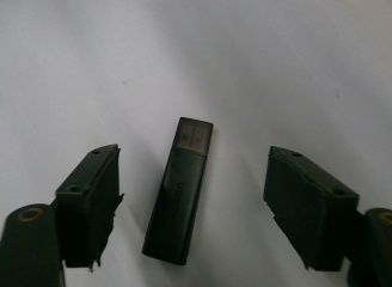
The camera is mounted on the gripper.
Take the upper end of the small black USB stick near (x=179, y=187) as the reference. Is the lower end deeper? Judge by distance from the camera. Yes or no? no
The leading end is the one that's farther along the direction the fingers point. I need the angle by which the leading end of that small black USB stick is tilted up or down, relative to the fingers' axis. 55° up
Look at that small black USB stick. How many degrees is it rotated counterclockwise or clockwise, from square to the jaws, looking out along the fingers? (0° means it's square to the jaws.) 17° clockwise
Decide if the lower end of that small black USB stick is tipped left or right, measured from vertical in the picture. left
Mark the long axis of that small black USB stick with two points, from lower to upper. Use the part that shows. (x=162, y=259) and (x=196, y=120)
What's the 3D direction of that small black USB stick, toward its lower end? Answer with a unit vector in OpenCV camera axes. (-0.22, 0.93, -0.31)
